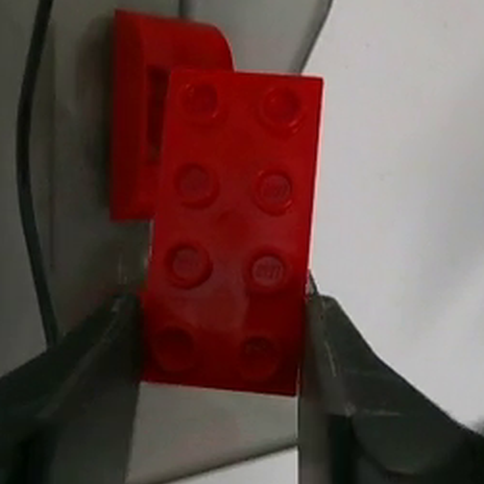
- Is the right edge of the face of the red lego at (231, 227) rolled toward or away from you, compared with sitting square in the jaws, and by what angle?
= toward me by 5 degrees
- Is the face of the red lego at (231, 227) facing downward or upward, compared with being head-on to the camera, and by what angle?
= upward by 10 degrees
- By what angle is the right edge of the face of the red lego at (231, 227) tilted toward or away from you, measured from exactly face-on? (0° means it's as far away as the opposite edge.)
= toward me by 5 degrees
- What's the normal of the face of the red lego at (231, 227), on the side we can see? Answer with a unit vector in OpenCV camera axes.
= (-0.07, -0.15, -0.99)
